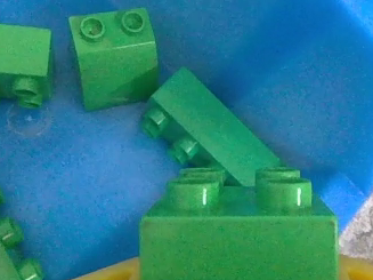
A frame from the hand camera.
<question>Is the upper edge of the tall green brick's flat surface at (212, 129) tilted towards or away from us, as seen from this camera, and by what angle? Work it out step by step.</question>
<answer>Normal (right, down, forward): (0.18, -0.18, -0.97)
Result: 12 degrees away from us</answer>
